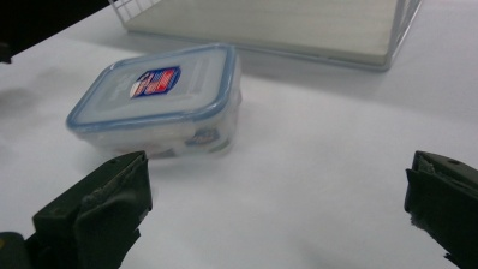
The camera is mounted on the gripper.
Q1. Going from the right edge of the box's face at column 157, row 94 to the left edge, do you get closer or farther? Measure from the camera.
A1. Farther

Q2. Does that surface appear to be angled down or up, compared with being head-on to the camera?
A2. Up

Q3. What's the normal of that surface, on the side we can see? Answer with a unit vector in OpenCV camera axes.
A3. (-0.22, -0.67, -0.71)

